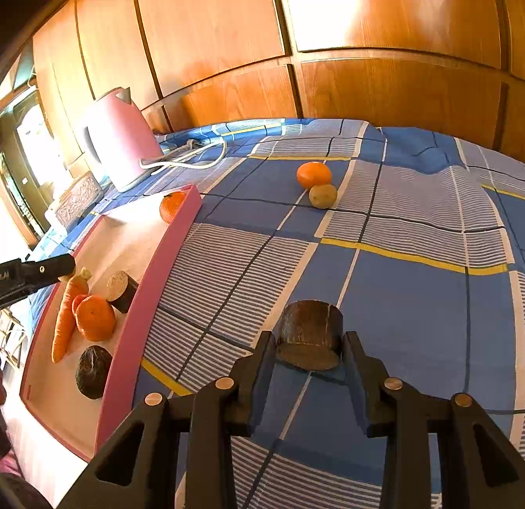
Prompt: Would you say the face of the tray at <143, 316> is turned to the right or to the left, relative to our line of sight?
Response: right

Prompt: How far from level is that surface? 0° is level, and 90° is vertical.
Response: 87 degrees

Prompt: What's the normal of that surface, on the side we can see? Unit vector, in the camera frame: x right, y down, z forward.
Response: (0.98, -0.07, -0.20)

